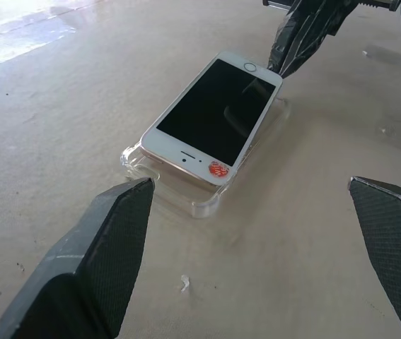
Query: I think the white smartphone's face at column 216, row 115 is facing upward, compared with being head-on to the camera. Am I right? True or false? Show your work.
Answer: Normal (right, down, forward): [0.10, -0.52, -0.85]
Result: True
